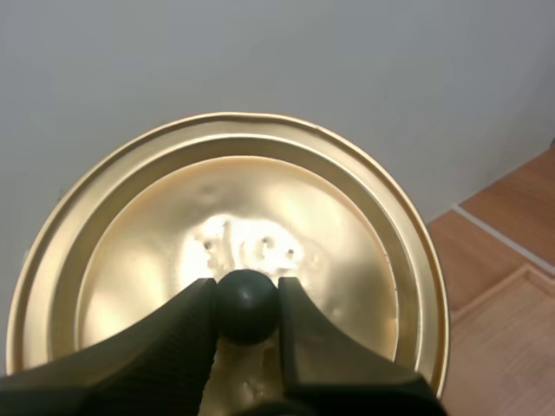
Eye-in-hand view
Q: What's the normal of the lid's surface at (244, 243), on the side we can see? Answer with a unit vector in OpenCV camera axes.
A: (0.08, -0.22, -0.97)
